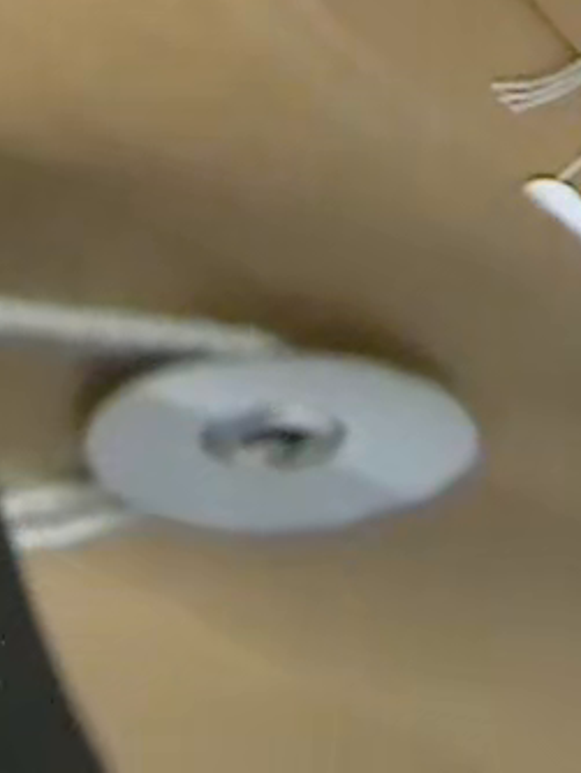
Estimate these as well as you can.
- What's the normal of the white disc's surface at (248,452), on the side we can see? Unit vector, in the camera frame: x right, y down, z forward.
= x=0.12, y=0.92, z=-0.37
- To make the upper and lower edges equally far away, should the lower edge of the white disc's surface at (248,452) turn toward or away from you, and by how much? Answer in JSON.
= {"turn": "toward", "degrees": 70}
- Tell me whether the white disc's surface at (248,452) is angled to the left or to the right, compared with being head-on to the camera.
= Right.
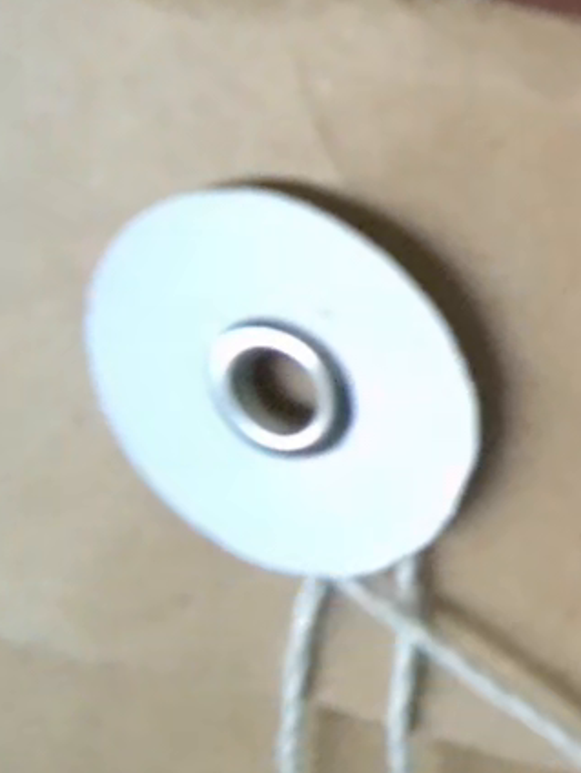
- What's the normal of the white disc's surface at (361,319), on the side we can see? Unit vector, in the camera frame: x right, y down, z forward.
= x=-0.54, y=0.44, z=-0.72
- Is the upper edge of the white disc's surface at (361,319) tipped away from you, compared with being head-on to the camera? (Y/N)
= N
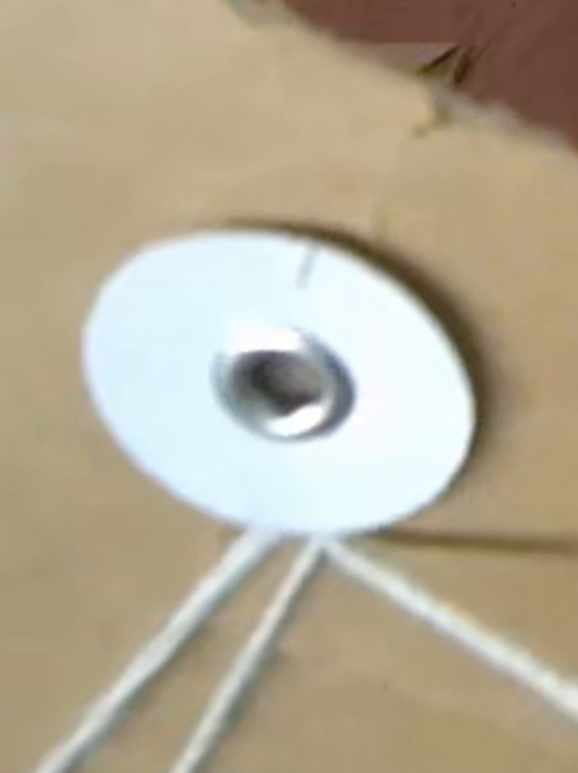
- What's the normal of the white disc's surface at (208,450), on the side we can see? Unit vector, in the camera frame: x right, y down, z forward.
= x=-0.32, y=0.67, z=-0.67
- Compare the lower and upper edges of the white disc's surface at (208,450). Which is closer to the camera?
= Upper.
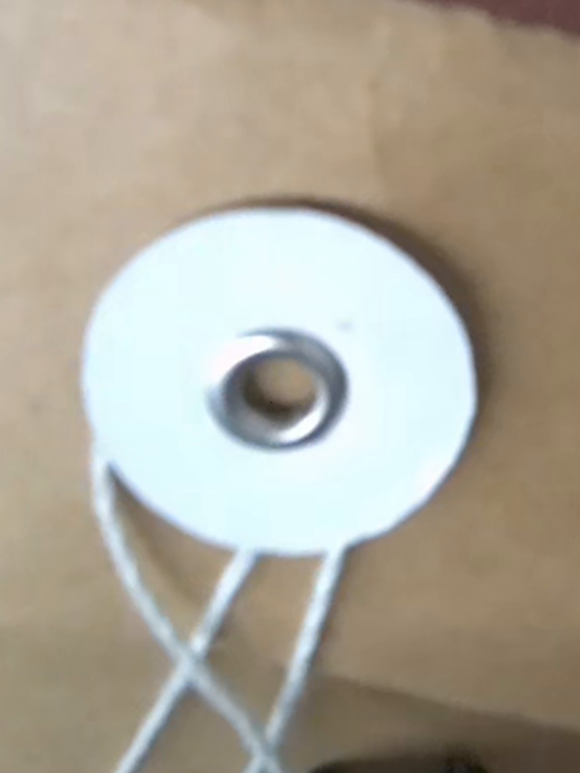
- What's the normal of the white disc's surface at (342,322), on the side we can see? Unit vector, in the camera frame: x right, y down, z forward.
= x=-0.10, y=0.54, z=-0.84
